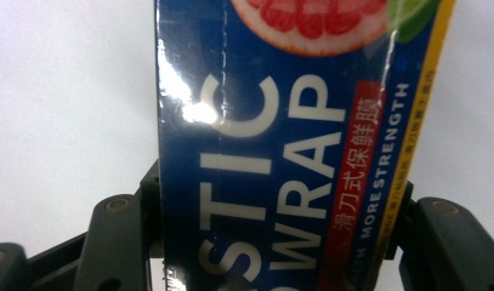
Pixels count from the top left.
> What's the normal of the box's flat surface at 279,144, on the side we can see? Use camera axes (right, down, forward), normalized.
x=-0.06, y=0.36, z=-0.93
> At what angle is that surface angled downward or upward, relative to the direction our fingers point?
Downward by 3 deg.
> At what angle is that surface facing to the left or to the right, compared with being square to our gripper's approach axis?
To the left by 6 deg.
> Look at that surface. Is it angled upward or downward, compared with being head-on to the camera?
Downward.
